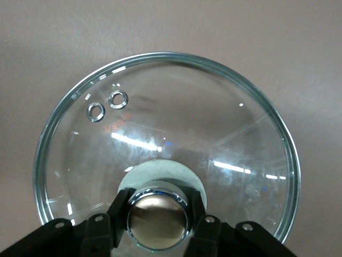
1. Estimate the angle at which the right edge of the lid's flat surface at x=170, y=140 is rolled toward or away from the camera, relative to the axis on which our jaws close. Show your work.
Normal (right, down, forward): (-0.02, 0.15, -0.99)
Line between the fingertips: (1.00, -0.02, -0.01)
Result: Toward by 1°
